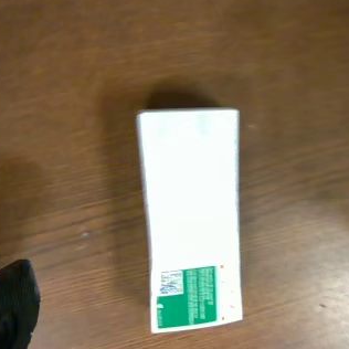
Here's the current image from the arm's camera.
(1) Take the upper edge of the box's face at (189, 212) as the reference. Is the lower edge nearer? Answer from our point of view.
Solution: no
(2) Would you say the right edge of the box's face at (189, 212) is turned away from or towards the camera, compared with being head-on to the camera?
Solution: away
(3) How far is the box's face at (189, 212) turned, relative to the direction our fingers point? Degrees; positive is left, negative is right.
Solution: -14
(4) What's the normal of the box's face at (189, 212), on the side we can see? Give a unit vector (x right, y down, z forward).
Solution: [0.11, 0.15, -0.98]
